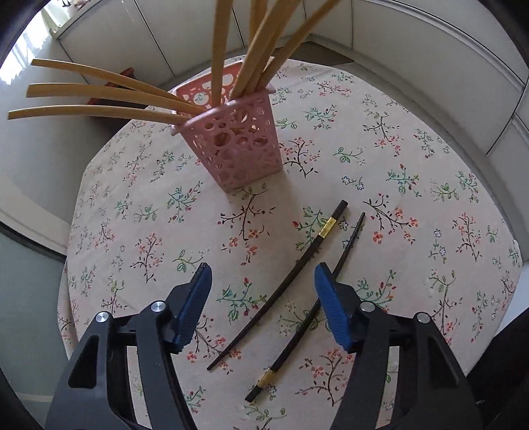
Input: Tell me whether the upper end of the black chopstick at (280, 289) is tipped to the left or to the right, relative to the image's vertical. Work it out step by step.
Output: Ends: upper (345, 201); lower (207, 369)
Result: Right.
